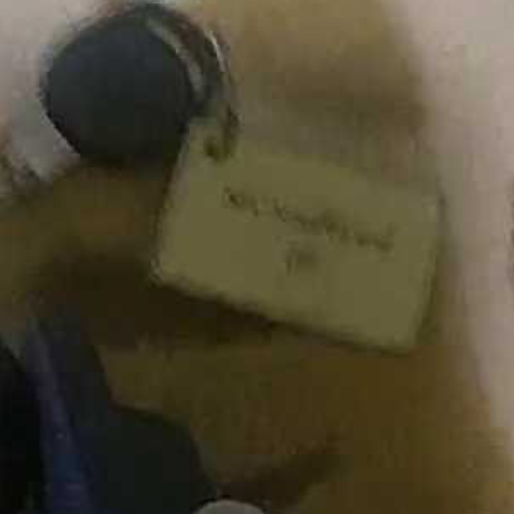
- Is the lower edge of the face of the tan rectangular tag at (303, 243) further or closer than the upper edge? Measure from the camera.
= Closer.
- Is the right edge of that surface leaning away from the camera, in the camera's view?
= Yep.
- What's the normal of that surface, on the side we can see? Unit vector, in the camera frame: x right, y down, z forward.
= x=0.21, y=-0.20, z=-0.96
